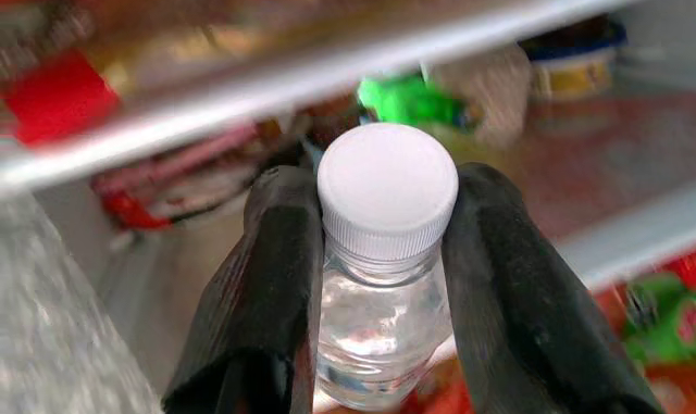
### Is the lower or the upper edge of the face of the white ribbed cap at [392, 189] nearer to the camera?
Lower

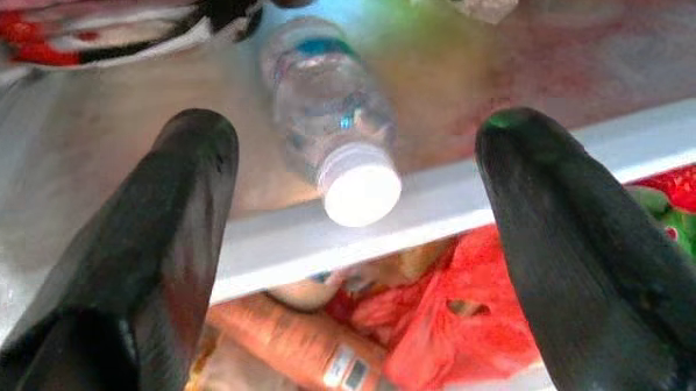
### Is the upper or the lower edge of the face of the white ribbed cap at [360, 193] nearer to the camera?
Upper

